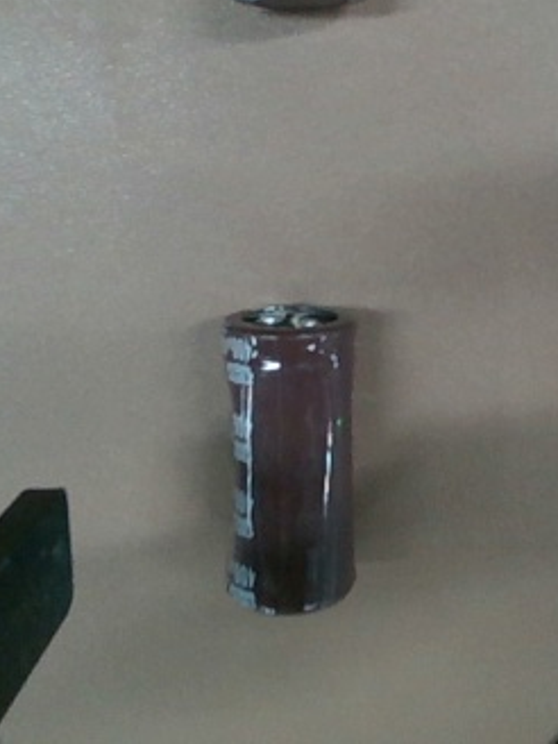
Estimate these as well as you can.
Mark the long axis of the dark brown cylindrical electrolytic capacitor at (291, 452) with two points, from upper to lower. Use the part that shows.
(291, 305) and (290, 612)
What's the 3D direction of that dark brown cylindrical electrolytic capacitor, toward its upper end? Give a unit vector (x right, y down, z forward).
x=-0.01, y=-0.97, z=-0.26
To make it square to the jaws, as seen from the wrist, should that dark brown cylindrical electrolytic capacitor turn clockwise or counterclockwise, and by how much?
Turn it CCW by 2 deg.
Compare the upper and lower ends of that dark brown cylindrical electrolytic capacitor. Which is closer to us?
Upper.
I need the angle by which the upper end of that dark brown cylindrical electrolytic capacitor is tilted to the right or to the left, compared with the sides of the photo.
0 deg.
